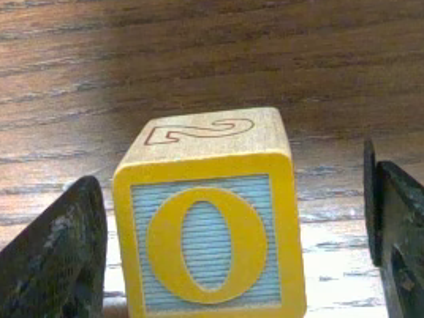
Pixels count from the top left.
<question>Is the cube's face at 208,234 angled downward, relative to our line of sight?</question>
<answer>Yes.</answer>
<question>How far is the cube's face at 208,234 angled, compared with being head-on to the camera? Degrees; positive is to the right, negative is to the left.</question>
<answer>-5</answer>
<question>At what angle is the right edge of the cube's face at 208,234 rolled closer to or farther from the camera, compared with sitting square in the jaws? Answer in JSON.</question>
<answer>{"direction": "closer", "degrees": 2}</answer>
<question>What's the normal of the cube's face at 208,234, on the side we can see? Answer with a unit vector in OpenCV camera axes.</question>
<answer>x=-0.07, y=0.32, z=-0.95</answer>
